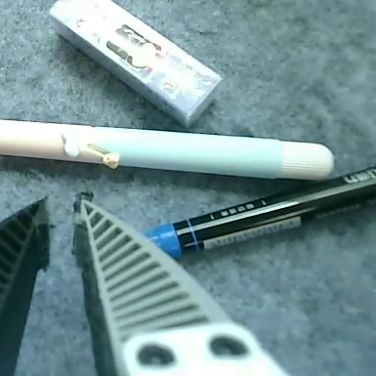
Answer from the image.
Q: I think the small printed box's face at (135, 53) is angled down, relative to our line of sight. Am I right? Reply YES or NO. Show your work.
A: Normal (right, down, forward): x=0.04, y=-0.08, z=-1.00
Result: NO
